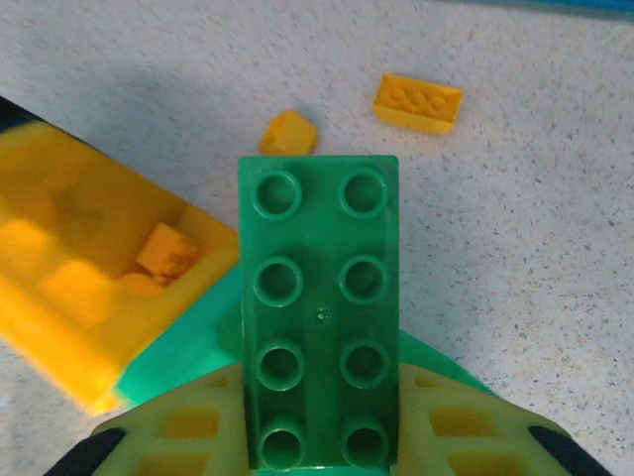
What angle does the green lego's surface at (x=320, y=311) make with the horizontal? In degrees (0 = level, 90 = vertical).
21 deg

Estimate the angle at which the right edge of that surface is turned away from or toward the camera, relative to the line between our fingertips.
away by 1 deg

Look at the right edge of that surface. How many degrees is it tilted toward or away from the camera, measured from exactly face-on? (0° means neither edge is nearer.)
away by 1 deg

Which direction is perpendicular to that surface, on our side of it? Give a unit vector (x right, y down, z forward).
(0.01, 0.06, -1.00)

